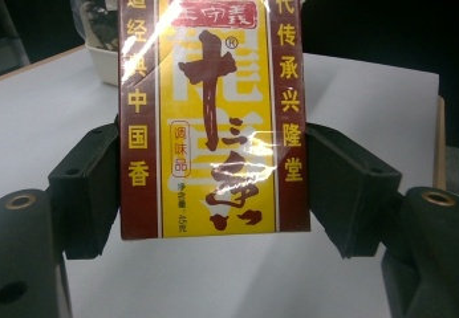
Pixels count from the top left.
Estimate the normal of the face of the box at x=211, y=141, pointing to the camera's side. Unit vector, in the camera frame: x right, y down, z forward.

(0.19, -0.23, -0.95)

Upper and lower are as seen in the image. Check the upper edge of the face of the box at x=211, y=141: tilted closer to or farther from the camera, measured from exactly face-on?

Farther from the camera.

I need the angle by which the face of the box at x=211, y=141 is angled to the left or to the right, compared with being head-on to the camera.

8 degrees to the right.

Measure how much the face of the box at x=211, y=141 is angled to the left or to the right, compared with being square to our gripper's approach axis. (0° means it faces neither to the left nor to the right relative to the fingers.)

5 degrees to the right.

